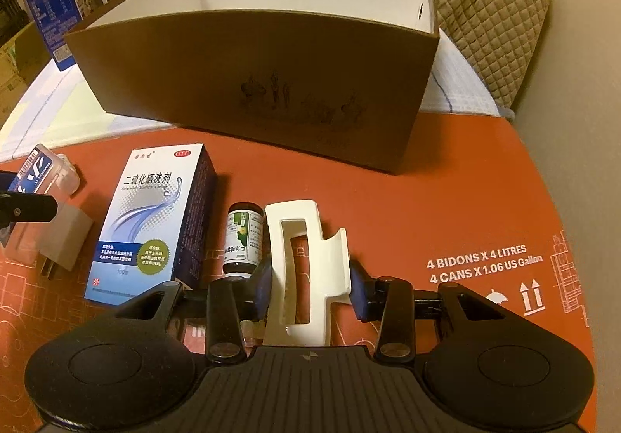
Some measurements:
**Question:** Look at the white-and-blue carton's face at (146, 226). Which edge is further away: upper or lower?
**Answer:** Upper.

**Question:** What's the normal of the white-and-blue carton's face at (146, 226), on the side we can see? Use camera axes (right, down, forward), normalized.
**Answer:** (-0.02, -0.49, -0.87)

